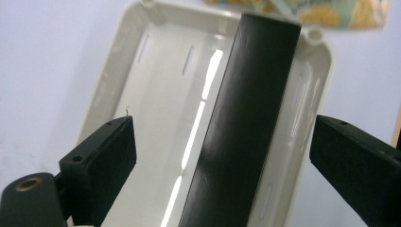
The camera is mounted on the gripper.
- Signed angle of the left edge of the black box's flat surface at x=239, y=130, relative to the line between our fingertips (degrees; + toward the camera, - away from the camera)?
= -9
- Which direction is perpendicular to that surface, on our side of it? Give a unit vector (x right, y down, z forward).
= (-0.16, -0.11, -0.98)
